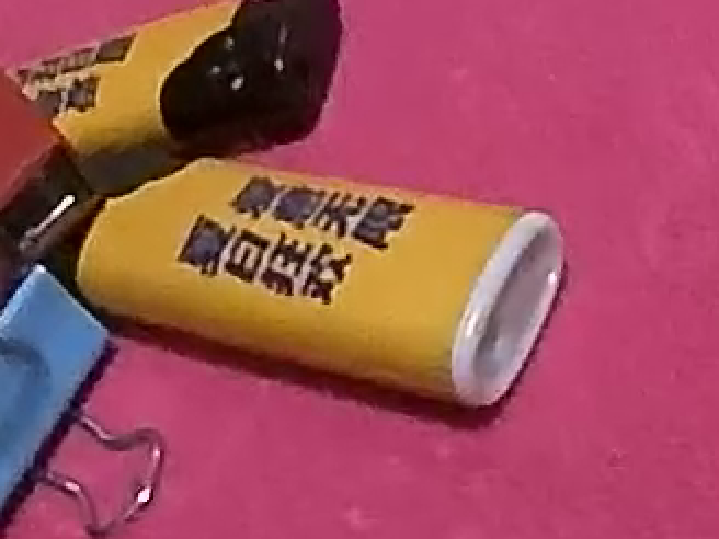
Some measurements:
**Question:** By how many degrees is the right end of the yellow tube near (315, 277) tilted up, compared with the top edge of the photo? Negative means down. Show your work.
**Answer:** Ends: right (555, 319); left (78, 233)
Result: -10

